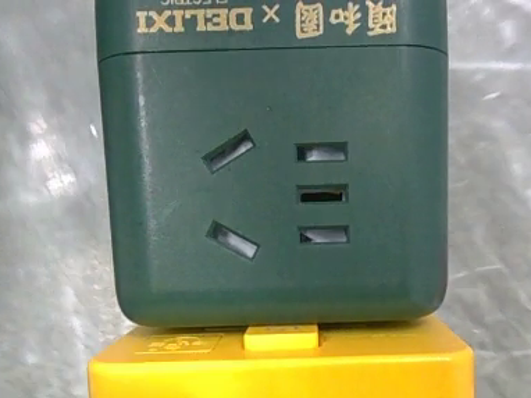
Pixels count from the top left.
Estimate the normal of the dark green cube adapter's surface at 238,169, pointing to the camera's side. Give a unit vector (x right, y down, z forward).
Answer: (-0.07, -0.09, -0.99)
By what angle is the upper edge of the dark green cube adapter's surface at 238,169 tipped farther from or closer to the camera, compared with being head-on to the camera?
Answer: 8 deg farther
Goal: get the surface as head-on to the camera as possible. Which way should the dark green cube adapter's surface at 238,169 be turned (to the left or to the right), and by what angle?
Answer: turn it 6 deg right
